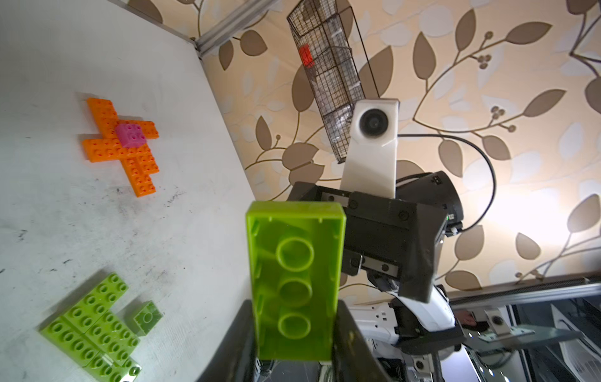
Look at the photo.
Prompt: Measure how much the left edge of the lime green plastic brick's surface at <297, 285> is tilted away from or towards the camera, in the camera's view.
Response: Towards by 1 deg.

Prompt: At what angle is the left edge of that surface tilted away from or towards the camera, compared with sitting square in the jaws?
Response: 0 deg.

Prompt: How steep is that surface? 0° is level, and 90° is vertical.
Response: 75 deg.

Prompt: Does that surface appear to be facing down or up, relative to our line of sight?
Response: Down.

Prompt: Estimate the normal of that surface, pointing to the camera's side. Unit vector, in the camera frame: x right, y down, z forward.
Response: (0.03, 0.27, -0.96)

